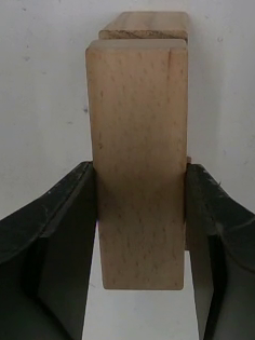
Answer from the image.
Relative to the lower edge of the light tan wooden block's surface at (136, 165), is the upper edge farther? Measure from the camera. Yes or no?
no

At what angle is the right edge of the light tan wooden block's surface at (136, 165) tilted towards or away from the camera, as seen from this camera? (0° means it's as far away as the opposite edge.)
4° towards

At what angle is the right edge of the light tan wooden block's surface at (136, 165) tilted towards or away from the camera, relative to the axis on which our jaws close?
1° towards

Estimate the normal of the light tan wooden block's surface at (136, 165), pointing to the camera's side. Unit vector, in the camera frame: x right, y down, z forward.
[-0.08, 0.45, -0.89]

